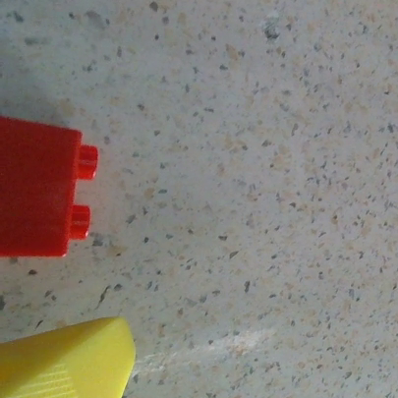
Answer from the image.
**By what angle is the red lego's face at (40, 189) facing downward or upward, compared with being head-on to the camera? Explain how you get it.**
Normal (right, down, forward): (0.33, 0.08, -0.94)
Result: Down by 4°.

